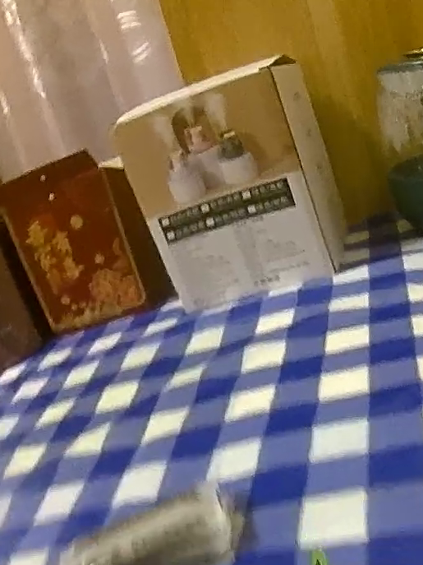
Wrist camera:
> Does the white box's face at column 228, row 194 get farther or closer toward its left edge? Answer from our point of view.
farther
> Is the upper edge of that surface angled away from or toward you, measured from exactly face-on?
toward
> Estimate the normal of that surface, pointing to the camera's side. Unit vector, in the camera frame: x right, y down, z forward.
(-0.26, 0.37, -0.89)
